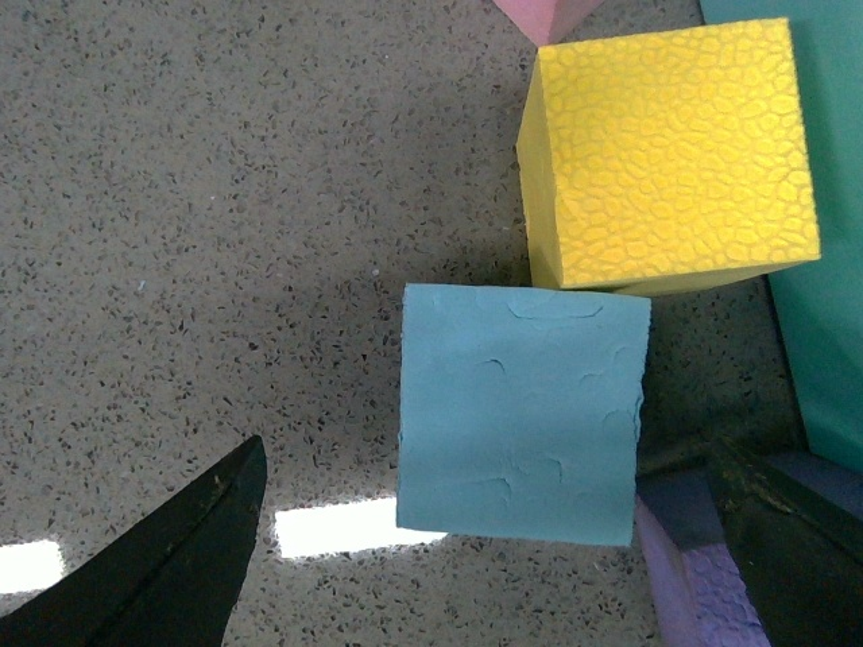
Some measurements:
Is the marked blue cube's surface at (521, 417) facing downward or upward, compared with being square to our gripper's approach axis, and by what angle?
31 degrees up
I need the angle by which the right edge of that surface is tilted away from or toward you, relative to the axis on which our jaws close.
4 degrees toward
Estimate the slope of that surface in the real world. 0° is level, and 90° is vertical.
2 degrees
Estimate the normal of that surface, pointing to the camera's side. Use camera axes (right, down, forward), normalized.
(-0.07, -0.03, -1.00)
